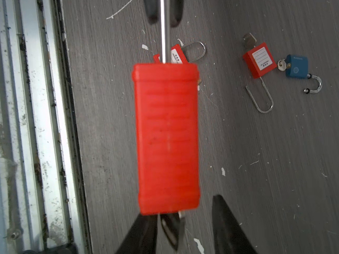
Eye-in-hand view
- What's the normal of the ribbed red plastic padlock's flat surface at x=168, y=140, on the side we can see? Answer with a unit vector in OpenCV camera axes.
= x=0.03, y=0.22, z=-0.98
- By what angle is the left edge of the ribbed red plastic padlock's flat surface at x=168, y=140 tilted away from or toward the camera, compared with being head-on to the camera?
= 2 deg toward the camera
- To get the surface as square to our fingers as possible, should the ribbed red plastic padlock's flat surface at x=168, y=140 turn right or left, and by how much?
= turn it 7 deg left
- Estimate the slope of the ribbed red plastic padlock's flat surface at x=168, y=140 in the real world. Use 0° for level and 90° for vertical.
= 12 deg
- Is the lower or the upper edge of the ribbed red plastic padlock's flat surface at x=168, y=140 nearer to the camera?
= the upper edge
